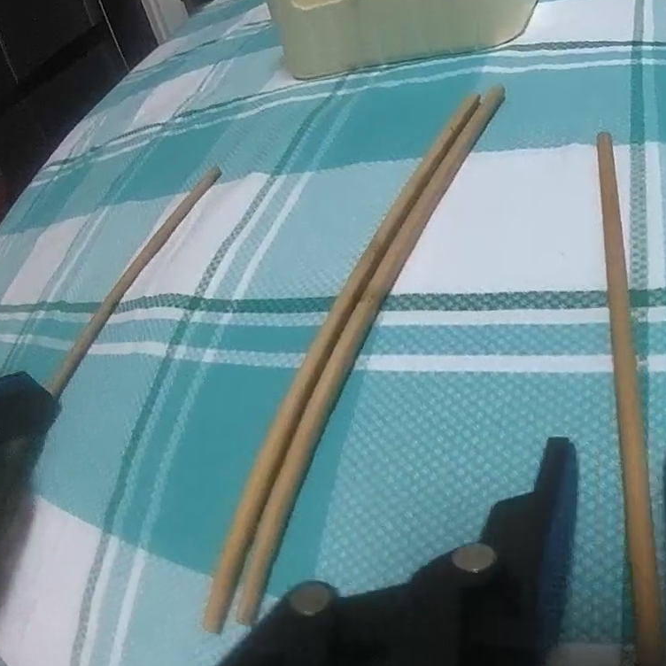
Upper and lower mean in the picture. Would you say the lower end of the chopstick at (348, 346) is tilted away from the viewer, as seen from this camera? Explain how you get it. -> Ends: lower (240, 622); upper (501, 87)
Axis, upper to lower (right, down, forward): [-0.44, 0.80, -0.40]
Result: No.
